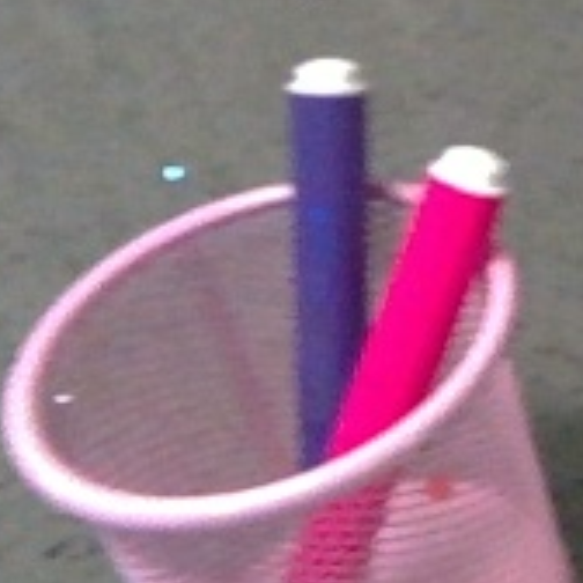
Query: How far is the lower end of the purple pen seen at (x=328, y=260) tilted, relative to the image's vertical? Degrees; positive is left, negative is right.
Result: 1
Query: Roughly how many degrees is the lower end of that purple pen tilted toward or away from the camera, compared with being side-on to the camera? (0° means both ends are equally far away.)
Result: 11° away.
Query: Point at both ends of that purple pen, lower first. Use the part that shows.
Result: (x=325, y=465) and (x=332, y=60)
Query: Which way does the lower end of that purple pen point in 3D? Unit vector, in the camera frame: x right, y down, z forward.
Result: [0.01, 0.98, 0.20]
